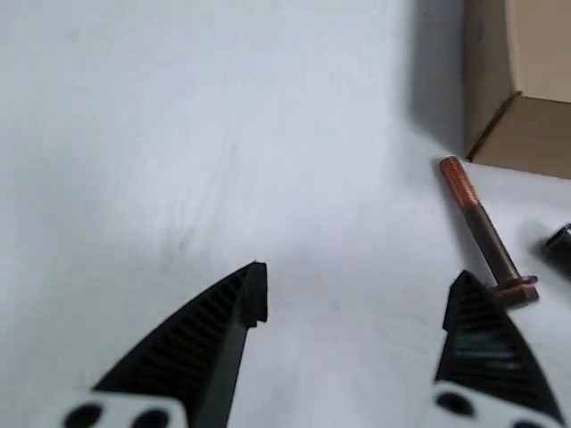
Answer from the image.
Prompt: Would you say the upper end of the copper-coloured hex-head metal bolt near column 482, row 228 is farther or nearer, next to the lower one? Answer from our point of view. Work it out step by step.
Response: Ends: upper column 446, row 157; lower column 521, row 305
Axis, lower to upper (right, down, forward): [-0.21, -0.85, 0.48]
Result: Farther.

